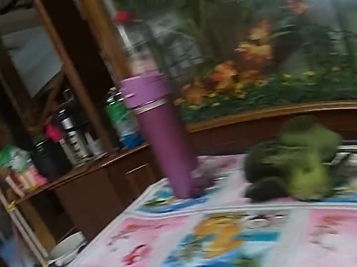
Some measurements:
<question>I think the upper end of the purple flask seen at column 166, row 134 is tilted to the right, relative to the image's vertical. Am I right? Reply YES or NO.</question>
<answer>NO</answer>
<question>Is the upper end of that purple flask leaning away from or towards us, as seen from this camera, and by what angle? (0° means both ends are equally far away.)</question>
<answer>8° towards.</answer>
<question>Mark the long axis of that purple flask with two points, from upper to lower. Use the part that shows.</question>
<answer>column 137, row 73 and column 194, row 197</answer>
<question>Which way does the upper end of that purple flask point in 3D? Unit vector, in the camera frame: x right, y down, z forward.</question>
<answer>x=-0.38, y=-0.91, z=-0.14</answer>
